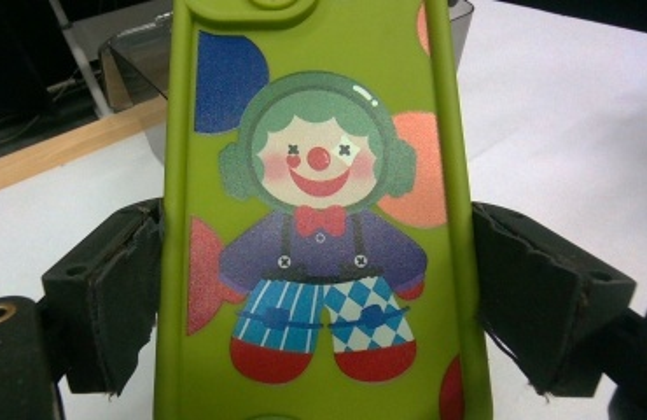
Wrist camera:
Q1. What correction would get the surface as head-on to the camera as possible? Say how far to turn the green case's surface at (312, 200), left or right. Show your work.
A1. Normal (right, down, forward): [0.10, -0.17, -0.98]
Result: Turn it 4 degrees left.

